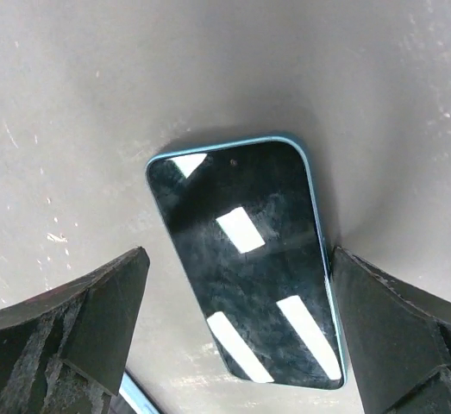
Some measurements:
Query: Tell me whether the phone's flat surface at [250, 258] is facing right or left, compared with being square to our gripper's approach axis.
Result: left
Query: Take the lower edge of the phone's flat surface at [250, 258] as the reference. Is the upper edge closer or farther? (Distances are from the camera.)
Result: closer
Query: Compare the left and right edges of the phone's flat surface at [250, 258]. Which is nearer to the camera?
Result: the right edge
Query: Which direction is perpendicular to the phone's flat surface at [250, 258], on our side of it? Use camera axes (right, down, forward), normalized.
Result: [-0.32, 0.47, -0.82]
